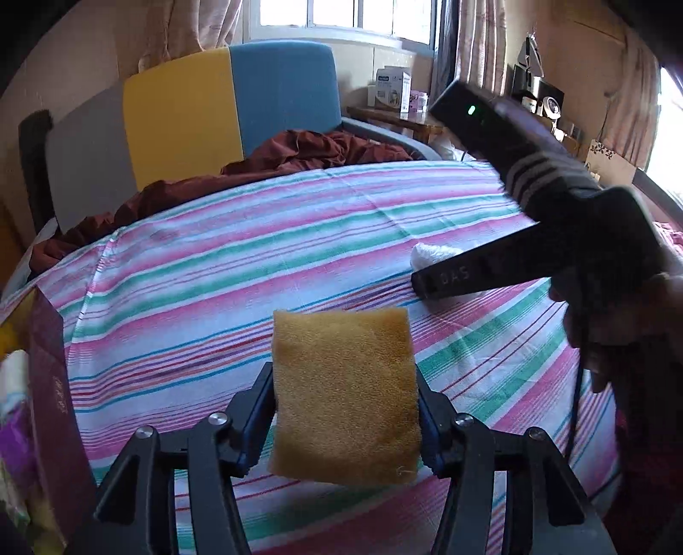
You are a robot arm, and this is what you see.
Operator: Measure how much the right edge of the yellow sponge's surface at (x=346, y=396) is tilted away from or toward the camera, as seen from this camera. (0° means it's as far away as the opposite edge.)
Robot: Away from the camera by 2°
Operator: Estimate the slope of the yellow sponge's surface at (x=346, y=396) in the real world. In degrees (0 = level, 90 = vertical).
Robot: 18°
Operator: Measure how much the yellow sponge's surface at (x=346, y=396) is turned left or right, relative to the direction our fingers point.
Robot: Left by 1°
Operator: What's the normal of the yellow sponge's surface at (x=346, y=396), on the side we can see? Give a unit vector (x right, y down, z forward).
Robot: [0.01, -0.50, -0.87]
